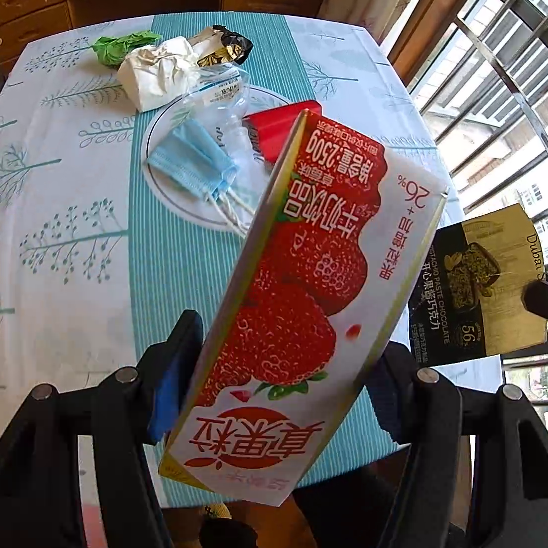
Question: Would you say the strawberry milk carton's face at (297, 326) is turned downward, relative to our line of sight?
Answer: Yes.

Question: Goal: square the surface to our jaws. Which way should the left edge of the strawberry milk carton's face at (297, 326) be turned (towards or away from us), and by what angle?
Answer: Turn it 2 deg away from us.

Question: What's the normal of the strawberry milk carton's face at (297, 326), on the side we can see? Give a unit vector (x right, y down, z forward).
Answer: x=0.06, y=0.17, z=-0.98

